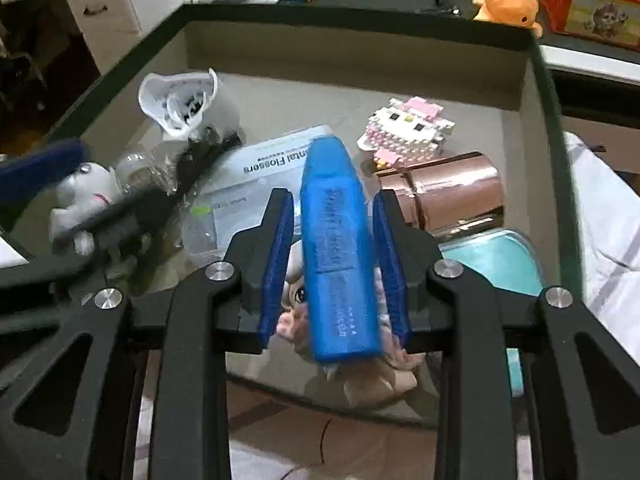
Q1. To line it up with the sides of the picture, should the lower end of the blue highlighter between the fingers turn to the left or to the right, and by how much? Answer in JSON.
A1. {"turn": "left", "degrees": 5}

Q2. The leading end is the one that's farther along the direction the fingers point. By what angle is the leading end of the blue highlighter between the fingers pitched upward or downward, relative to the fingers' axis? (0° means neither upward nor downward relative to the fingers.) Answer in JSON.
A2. {"direction": "up", "degrees": 17}

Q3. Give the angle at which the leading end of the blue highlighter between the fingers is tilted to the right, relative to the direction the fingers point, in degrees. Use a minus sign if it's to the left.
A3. -3

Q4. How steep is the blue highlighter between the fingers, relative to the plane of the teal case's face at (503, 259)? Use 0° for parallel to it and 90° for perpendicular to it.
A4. 13 degrees

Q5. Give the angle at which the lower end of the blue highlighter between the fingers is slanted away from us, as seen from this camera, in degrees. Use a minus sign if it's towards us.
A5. -40

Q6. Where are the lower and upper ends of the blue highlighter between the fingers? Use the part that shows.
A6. (349, 364) and (327, 135)

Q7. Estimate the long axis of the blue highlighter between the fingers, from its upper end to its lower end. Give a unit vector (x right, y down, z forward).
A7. (0.04, 0.79, -0.61)

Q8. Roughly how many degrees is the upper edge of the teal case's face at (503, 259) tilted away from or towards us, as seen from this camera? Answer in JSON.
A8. {"direction": "away", "degrees": 25}

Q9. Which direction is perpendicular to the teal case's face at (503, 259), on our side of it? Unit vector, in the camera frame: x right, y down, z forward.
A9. (0.00, -0.42, -0.91)

